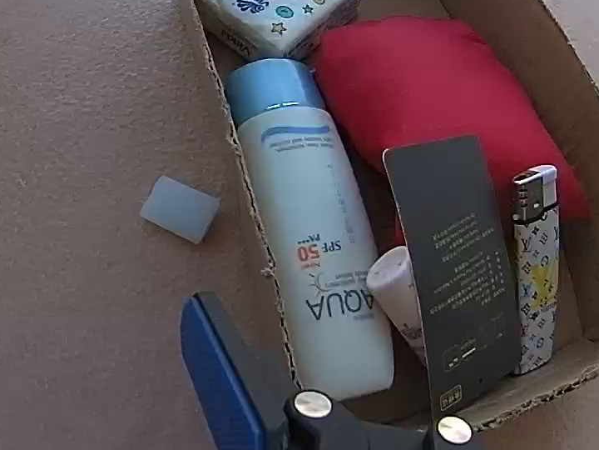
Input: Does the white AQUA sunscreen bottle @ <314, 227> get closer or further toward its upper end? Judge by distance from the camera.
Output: further
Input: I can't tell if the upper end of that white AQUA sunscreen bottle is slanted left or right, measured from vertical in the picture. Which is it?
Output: left
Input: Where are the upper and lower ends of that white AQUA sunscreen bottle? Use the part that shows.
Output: <261, 58> and <349, 399>
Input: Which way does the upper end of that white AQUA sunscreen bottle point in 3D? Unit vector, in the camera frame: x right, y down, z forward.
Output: [-0.25, -0.90, 0.35]
